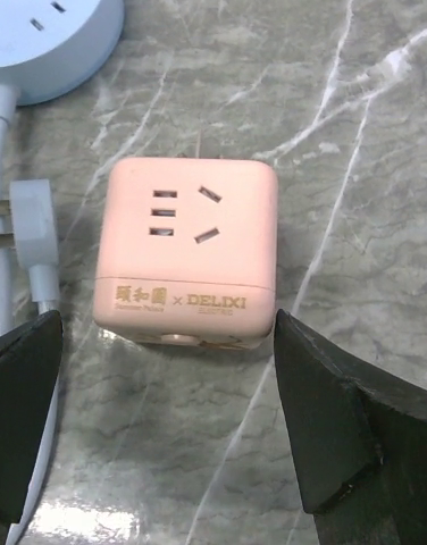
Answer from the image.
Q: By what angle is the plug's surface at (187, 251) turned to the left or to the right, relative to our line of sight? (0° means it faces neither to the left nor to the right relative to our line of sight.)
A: 5 degrees left
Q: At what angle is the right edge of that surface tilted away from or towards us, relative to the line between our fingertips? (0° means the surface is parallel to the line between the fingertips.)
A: 5 degrees towards
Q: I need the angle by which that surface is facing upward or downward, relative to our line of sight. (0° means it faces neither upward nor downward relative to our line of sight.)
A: 18 degrees up
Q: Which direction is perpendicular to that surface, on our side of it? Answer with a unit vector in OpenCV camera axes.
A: x=-0.03, y=-0.26, z=-0.97
